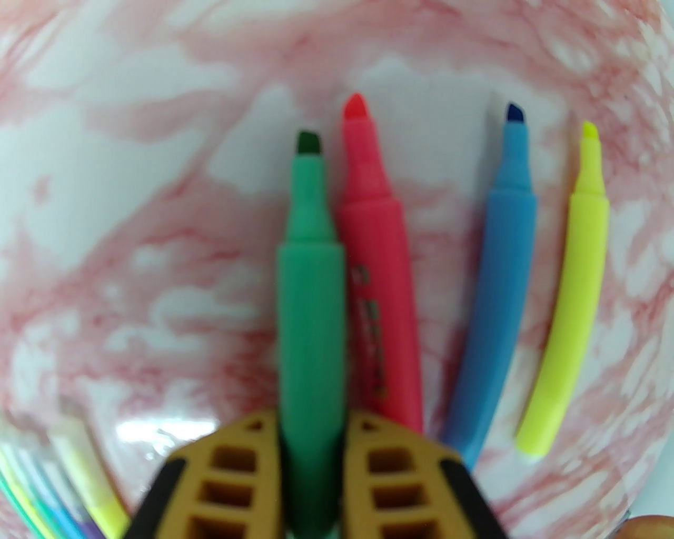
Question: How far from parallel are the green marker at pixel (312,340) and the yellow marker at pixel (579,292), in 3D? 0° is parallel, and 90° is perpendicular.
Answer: 10°

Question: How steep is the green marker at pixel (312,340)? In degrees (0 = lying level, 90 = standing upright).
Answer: 9°

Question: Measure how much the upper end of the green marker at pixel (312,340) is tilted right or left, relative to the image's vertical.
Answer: 0°

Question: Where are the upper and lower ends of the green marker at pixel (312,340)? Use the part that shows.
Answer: (311,131) and (314,538)

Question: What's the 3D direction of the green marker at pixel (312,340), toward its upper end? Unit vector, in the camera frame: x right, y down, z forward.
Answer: x=-0.01, y=-1.00, z=-0.01

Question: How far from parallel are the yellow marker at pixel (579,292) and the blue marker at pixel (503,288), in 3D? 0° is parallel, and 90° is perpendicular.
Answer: 0°

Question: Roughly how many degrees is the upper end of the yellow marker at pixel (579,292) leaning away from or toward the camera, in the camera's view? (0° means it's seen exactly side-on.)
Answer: 6° toward

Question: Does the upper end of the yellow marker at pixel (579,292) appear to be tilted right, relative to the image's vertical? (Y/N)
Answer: Y

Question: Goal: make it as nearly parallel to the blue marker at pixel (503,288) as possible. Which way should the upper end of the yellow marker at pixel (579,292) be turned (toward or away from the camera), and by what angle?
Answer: 0°

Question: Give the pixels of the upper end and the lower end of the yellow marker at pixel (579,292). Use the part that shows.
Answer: (588,122) and (526,454)

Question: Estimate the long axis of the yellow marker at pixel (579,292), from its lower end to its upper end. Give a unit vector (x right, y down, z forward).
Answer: x=0.12, y=-0.98, z=-0.13

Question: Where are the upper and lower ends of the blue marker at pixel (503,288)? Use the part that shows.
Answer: (515,103) and (452,465)

